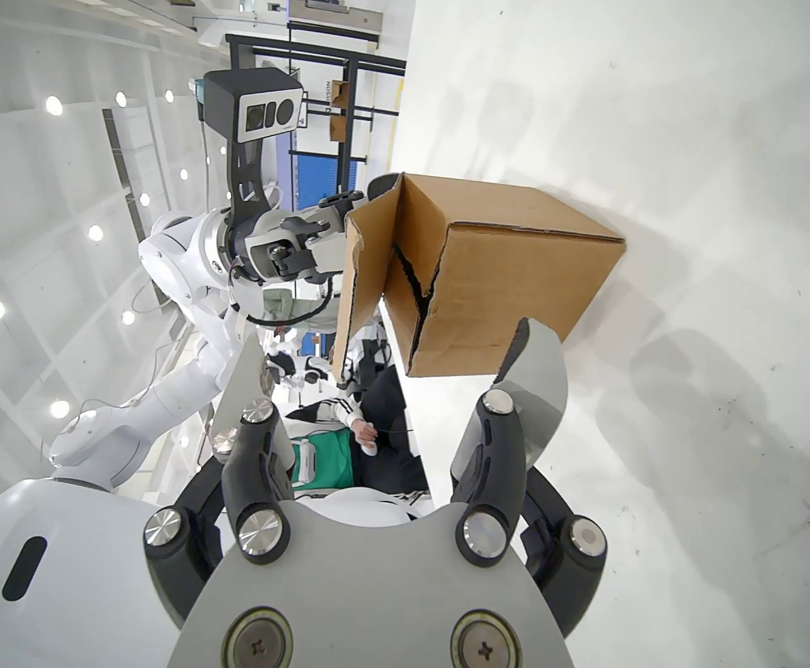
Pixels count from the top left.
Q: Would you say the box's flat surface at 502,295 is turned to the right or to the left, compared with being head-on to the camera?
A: To the right.
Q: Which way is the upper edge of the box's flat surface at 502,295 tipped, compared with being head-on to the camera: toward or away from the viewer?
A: Toward the viewer.
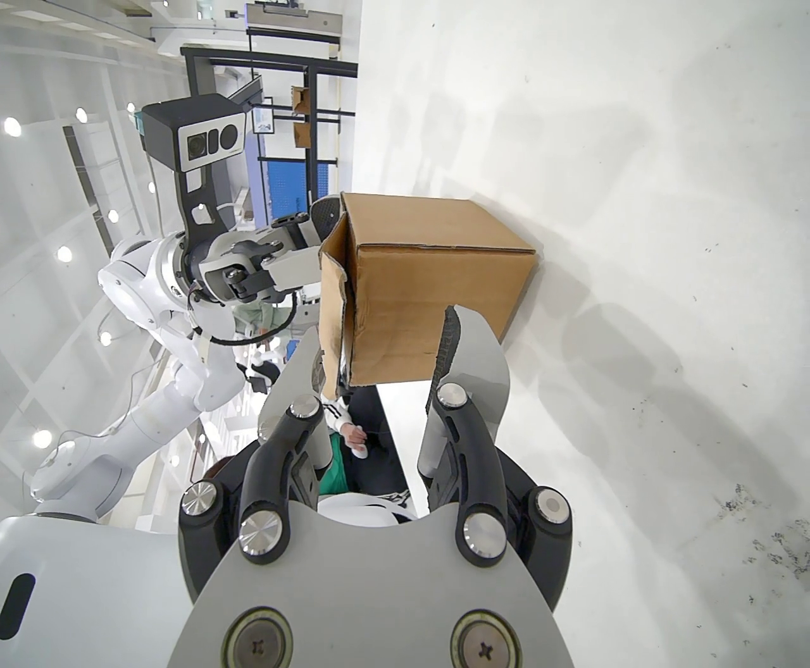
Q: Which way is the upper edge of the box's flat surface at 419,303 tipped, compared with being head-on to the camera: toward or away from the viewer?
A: Toward the viewer.
